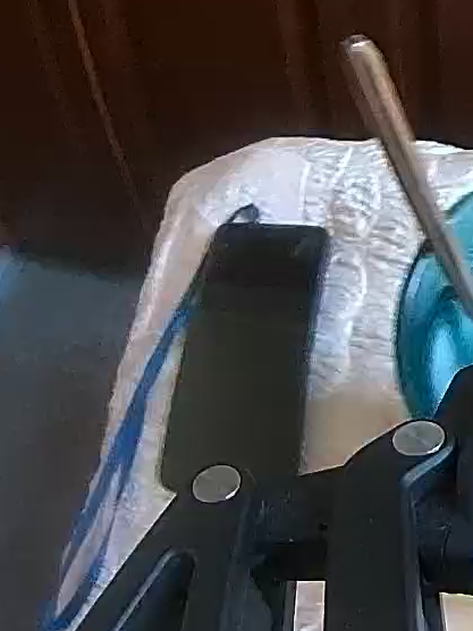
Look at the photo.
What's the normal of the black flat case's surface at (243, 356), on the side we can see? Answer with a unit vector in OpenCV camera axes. x=-0.36, y=-0.48, z=-0.80
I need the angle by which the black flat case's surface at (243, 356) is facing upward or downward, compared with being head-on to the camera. Upward by 27°
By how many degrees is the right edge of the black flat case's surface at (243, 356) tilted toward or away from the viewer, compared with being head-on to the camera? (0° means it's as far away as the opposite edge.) Toward the viewer by 23°
